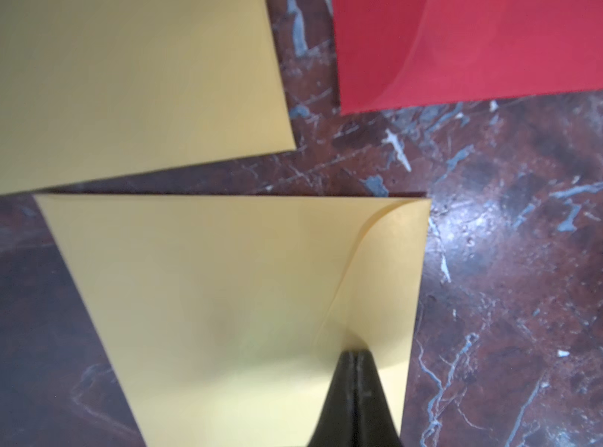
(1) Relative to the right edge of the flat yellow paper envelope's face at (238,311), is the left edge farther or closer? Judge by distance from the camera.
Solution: Farther
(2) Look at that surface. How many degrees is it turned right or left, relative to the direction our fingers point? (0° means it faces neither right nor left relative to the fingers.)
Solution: Right by 3°
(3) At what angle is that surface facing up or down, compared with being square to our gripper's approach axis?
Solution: Up by 5°
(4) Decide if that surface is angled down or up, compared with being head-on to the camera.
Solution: Down
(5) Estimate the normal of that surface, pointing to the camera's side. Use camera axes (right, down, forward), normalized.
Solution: (-0.14, 0.37, -0.92)
